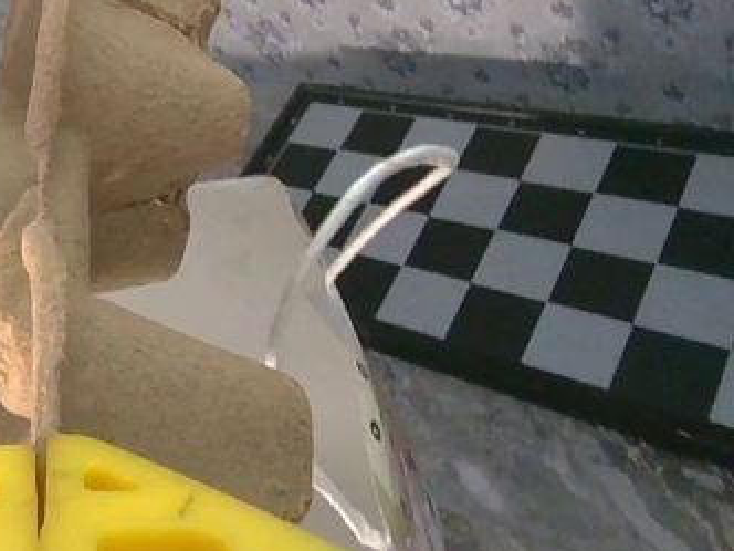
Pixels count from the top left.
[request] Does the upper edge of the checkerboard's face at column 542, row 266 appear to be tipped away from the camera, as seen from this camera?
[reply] Yes.
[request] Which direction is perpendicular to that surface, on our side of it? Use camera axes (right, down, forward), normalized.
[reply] [-0.20, -0.58, -0.79]
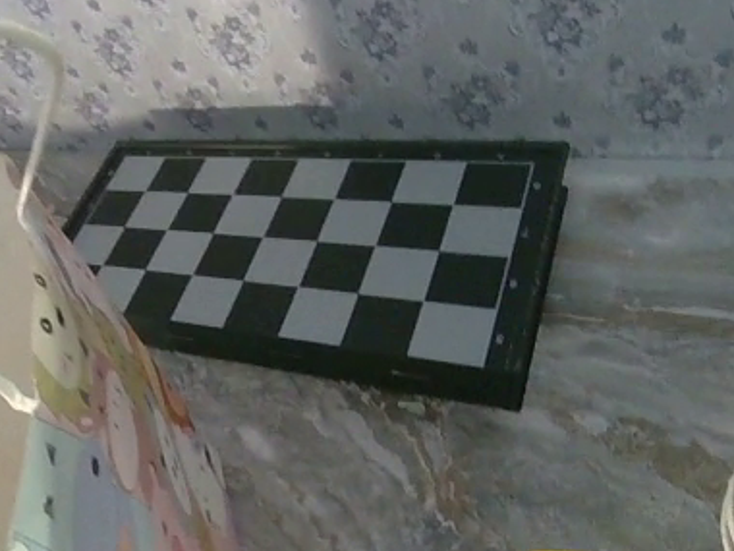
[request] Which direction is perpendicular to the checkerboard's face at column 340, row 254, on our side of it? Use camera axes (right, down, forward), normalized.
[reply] [-0.16, -0.64, -0.75]
